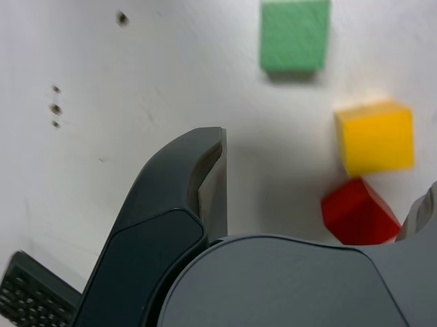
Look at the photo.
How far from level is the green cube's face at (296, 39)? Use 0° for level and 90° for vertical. 2 deg
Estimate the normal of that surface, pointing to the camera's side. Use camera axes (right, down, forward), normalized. [-0.21, 0.40, -0.89]
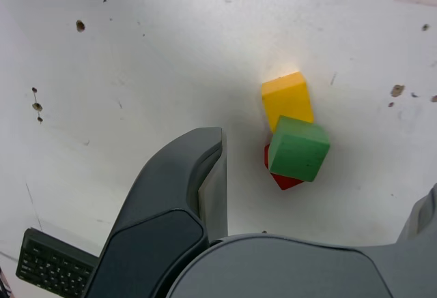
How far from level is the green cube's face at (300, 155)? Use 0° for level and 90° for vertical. 3 deg
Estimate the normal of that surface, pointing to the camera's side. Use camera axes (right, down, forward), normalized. [-0.17, 0.48, -0.86]
